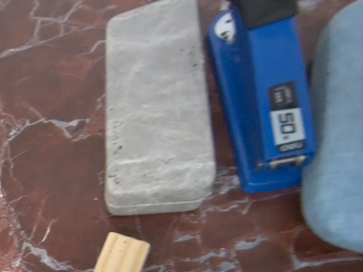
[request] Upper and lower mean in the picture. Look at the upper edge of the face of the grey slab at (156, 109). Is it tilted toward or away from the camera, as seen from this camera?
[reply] away
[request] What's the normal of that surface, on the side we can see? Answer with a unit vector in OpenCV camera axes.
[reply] x=0.07, y=-0.60, z=-0.79
